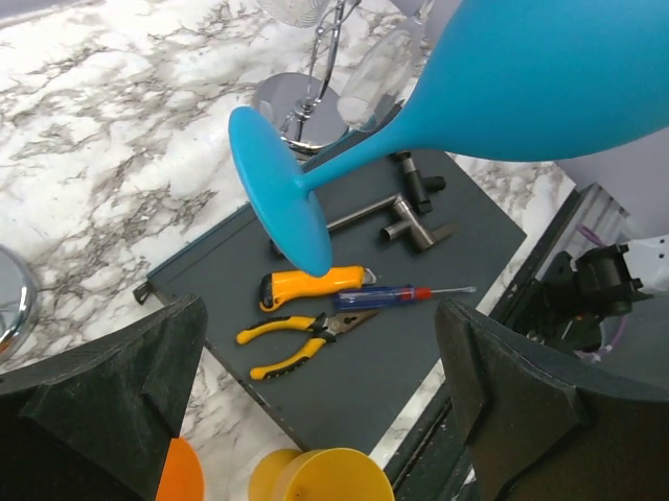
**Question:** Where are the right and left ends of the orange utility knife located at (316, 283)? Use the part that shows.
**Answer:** (375, 273) and (257, 293)

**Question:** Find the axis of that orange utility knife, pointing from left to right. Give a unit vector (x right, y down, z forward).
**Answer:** x=0.88, y=-0.11, z=0.47

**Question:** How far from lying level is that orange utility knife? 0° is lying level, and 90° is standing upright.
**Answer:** 4°

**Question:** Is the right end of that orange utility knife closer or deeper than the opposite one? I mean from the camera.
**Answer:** deeper

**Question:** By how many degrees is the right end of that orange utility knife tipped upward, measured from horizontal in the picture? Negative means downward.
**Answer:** 10

